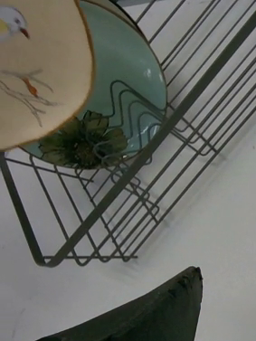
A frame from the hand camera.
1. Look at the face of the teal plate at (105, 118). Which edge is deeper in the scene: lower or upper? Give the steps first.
Normal (right, down, forward): x=-0.27, y=0.32, z=-0.91
Result: The lower edge.
